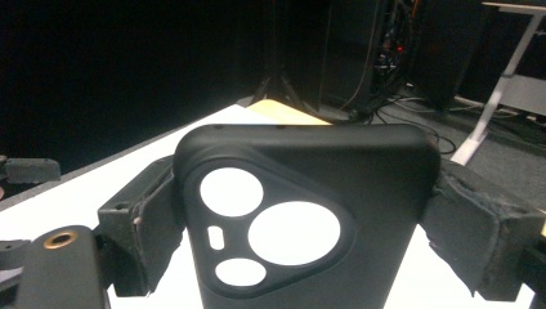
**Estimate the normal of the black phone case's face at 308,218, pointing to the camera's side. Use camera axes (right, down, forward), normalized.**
[0.02, 0.40, -0.92]

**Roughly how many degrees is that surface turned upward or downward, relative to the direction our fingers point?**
Downward by 5 degrees

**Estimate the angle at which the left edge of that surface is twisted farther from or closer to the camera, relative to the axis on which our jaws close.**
Closer to the camera by 1 degree

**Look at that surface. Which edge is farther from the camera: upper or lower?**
The lower edge

